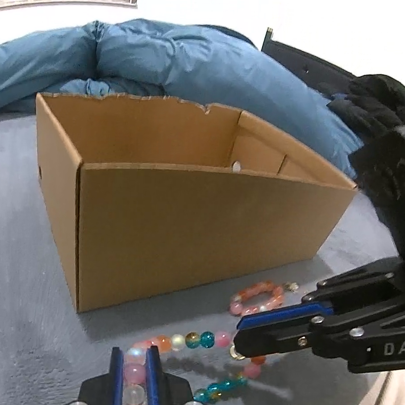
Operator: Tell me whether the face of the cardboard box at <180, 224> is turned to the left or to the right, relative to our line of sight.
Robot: Right.
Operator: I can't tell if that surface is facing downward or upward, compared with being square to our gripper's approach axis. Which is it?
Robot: Down.
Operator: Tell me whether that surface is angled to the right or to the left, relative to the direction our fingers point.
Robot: Right.
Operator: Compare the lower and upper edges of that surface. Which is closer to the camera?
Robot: Upper.
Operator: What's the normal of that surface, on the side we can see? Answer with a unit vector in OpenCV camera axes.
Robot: (0.49, 0.57, -0.65)
